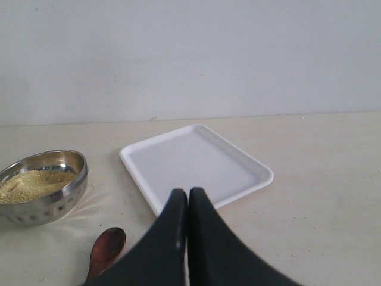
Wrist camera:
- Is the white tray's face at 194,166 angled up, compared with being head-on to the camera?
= Yes
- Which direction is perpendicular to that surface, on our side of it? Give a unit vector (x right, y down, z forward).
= (-0.10, -0.87, -0.48)
